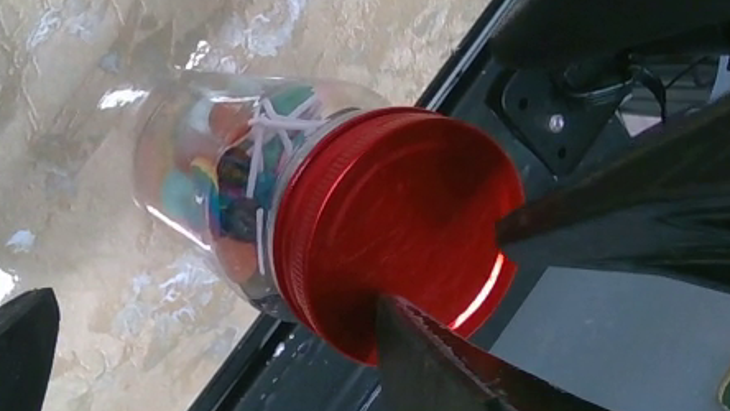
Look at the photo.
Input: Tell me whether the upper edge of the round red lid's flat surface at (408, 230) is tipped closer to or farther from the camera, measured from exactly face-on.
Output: Closer.
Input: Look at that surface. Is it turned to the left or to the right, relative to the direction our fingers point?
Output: Right.
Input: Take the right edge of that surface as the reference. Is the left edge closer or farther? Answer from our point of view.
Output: Closer.
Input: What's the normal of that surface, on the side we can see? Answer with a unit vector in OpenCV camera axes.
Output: x=0.52, y=0.19, z=-0.83
